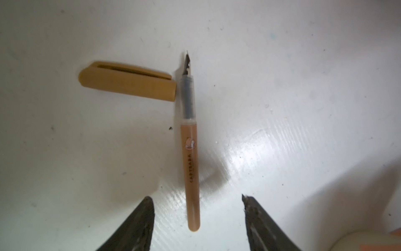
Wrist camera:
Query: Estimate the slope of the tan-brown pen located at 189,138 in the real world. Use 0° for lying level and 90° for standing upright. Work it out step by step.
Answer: Ends: upper 184,53; lower 194,231
Axis, lower to upper (right, down, forward): x=-0.04, y=-0.99, z=-0.14
Up: x=0.12, y=0.15, z=-0.98
Result: 1 degree
